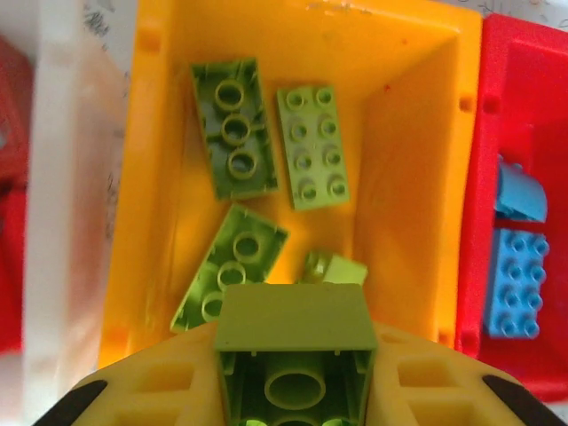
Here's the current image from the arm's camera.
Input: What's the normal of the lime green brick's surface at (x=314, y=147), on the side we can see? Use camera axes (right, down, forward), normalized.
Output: (0.17, 0.02, -0.98)
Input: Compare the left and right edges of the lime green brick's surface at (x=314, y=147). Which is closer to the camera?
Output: The left edge
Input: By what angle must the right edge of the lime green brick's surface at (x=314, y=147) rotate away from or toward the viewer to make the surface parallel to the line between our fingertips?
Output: Turn it 11° toward the viewer
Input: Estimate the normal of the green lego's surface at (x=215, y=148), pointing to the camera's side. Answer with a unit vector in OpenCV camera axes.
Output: (0.20, 0.03, -0.98)
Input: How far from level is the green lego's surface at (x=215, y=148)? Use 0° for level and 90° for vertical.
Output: 1°
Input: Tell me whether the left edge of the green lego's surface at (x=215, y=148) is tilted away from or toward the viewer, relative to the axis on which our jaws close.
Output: Toward the viewer
